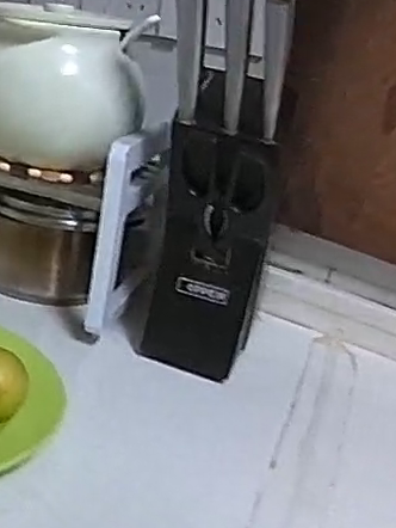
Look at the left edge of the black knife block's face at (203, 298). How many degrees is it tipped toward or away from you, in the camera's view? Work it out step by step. Normal (right, down, forward): [-0.18, 0.15, -0.97]
Result: away by 10 degrees
